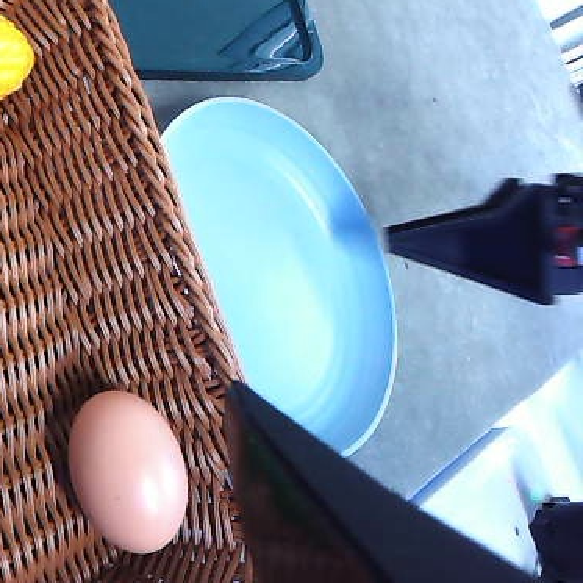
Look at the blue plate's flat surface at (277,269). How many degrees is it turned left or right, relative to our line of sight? 52° right
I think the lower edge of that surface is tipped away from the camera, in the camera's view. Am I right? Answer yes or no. no
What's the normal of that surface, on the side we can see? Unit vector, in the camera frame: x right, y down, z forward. [0.78, -0.22, -0.59]
